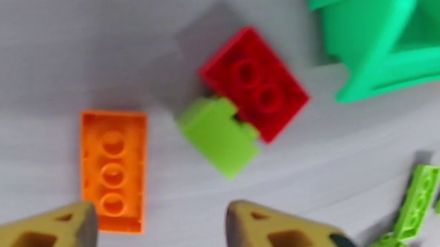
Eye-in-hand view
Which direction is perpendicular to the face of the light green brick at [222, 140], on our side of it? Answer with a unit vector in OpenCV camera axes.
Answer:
(0.25, 0.15, -0.96)
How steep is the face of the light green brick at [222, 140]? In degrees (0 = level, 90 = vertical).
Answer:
1°.
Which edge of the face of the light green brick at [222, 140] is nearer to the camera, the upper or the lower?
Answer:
Upper.
